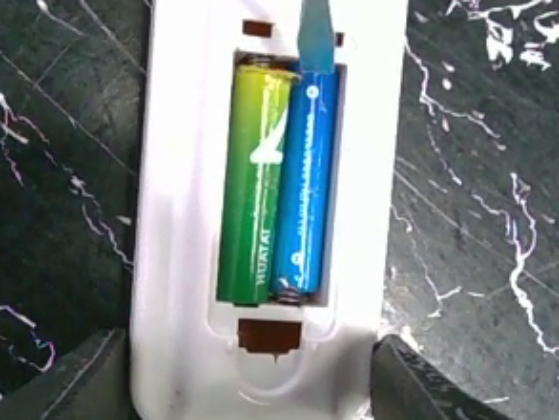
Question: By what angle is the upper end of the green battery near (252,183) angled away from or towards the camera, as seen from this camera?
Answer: 0 deg

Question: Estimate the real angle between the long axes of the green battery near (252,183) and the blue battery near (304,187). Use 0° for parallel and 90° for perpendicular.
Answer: 3 deg

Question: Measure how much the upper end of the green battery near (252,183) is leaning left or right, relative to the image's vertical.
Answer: 6 deg right

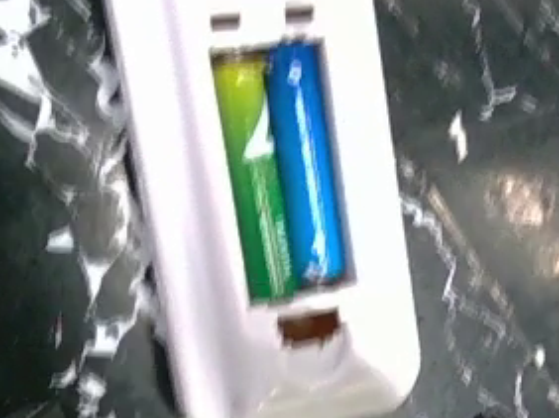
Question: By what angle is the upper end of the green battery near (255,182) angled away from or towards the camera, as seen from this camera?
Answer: 3 deg away

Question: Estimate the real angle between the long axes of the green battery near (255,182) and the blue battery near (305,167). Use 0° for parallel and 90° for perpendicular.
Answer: 1 deg

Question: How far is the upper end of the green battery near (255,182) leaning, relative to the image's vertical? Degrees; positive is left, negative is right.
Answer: 9

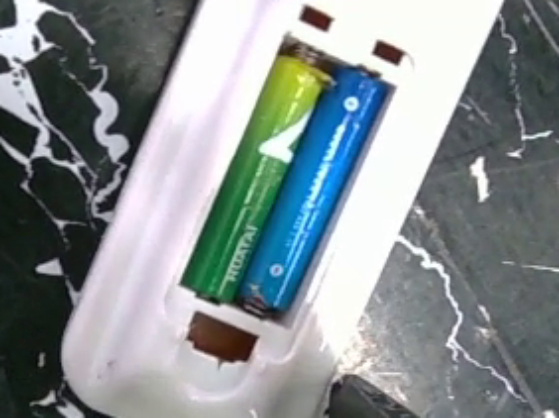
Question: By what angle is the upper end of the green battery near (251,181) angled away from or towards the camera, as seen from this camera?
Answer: 2 deg away

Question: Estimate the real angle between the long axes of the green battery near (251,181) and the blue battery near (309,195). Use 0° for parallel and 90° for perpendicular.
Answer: 1 deg

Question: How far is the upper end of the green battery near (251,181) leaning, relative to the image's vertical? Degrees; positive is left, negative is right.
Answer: -22

